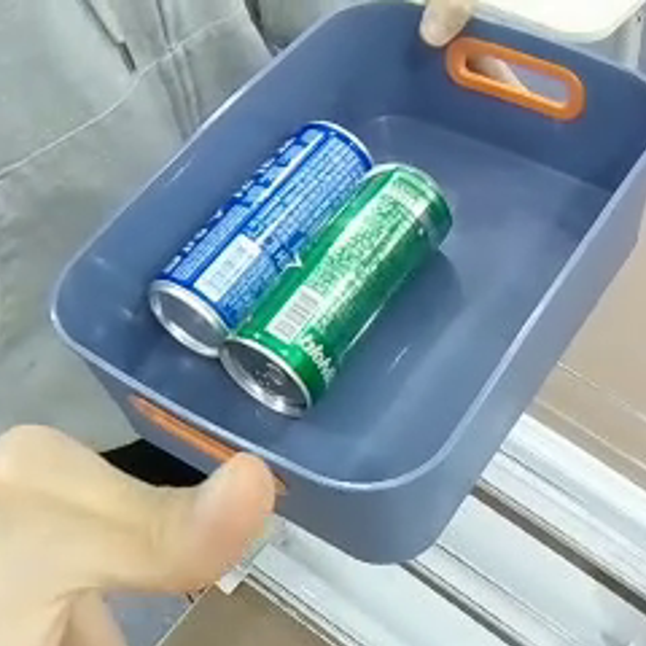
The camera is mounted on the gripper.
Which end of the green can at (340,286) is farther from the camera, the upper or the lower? upper
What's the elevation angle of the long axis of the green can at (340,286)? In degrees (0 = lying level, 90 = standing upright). 1 degree
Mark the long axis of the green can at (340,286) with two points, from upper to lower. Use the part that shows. (432,179) and (251,395)
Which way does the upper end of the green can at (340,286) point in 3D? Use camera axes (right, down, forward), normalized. x=0.57, y=-0.70, z=0.43
